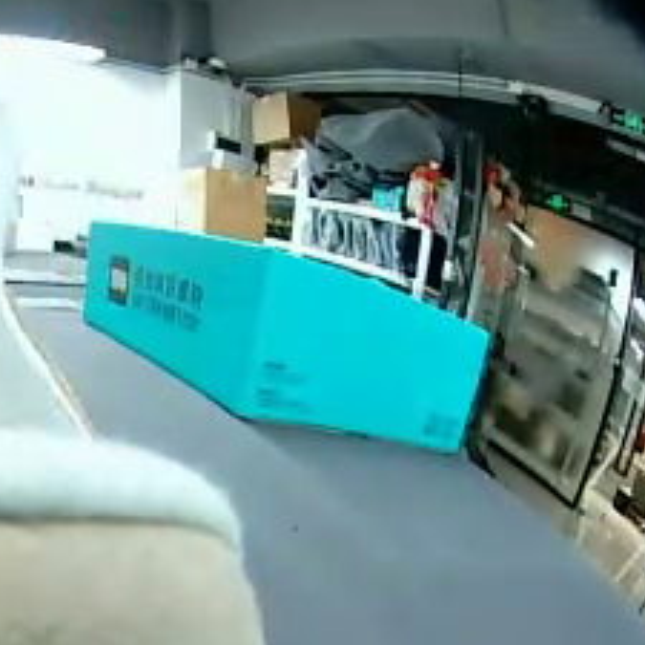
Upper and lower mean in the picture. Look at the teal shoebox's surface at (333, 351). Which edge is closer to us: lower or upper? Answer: The upper edge
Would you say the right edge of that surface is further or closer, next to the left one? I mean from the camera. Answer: Further
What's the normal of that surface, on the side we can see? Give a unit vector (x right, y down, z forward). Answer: x=0.62, y=0.25, z=-0.75
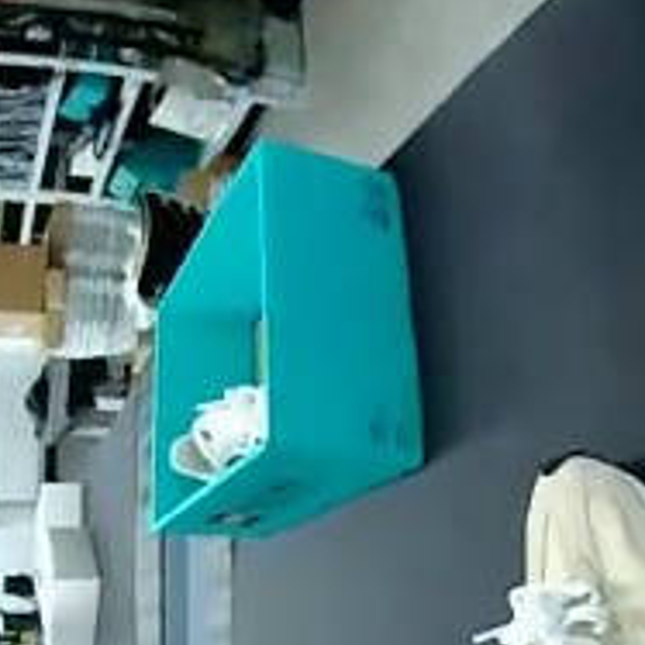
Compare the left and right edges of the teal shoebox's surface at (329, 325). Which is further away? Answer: The right edge
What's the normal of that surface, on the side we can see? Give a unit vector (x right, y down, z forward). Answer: x=0.46, y=-0.41, z=-0.78
